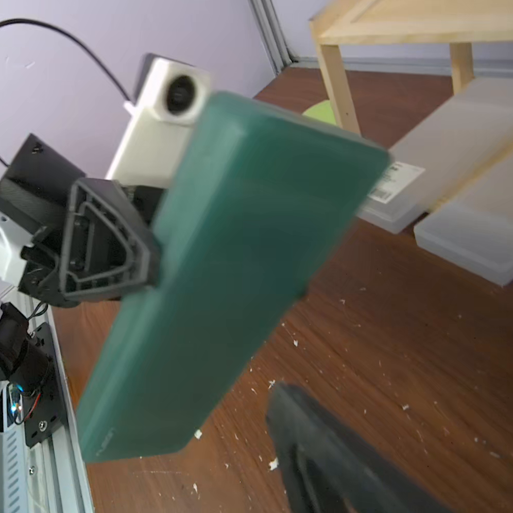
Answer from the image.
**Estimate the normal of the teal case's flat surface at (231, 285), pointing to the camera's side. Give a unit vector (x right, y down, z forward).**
[0.45, 0.61, -0.65]

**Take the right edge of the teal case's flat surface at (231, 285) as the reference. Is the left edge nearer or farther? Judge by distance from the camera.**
nearer

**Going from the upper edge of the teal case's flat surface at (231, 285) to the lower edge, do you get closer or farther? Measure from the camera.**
farther

